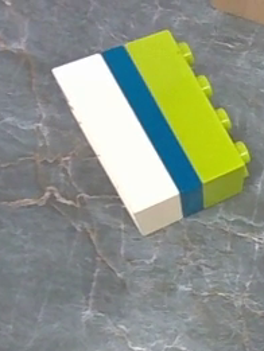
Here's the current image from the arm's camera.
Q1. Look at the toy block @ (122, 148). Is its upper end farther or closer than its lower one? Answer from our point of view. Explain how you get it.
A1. Ends: upper (70, 62); lower (168, 224)
Axis, lower to upper (right, down, forward): (-0.44, -0.82, 0.36)
Result: farther

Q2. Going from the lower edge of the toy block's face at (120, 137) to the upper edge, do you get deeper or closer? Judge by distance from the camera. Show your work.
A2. Normal (right, down, forward): (-0.14, -0.34, -0.93)
Result: deeper

